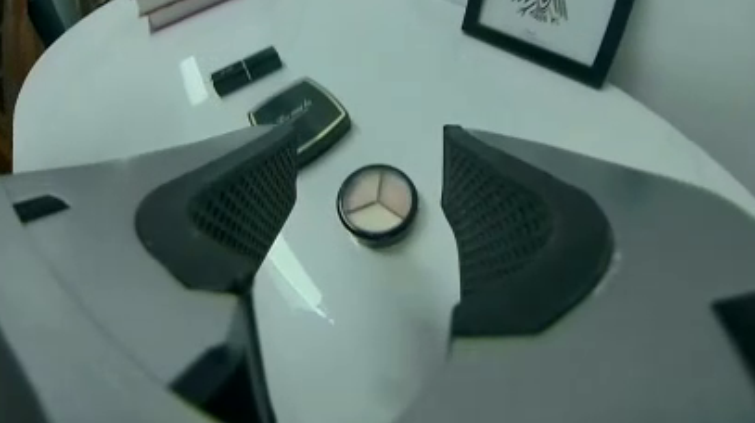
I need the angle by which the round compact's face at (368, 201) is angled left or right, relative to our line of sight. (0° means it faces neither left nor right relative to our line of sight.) Left by 7°
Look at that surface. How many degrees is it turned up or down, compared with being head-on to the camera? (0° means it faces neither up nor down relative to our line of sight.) Up by 19°
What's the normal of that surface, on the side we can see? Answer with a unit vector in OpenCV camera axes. (-0.09, -0.29, -0.95)
